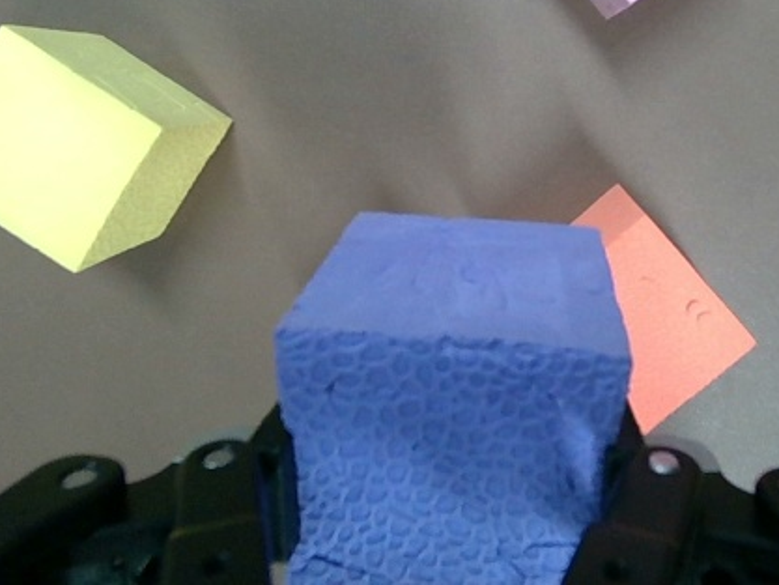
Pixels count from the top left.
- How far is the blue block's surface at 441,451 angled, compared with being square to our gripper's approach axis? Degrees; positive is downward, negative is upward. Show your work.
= Normal (right, down, forward): (-0.22, 0.40, -0.89)
Fingers: (0.16, -0.28, 0.95)
Result: 7
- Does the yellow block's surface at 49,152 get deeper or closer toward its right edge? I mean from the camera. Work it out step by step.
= Normal (right, down, forward): (-0.15, 0.28, -0.95)
Result: closer
